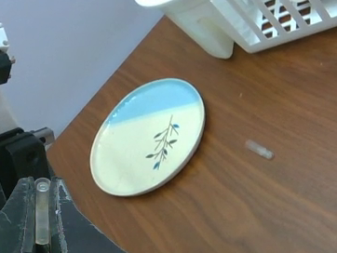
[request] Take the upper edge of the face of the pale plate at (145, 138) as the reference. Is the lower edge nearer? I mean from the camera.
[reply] yes
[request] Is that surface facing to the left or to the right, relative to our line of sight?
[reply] to the left
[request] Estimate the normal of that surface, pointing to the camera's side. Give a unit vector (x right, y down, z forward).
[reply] (-0.54, -0.51, -0.66)
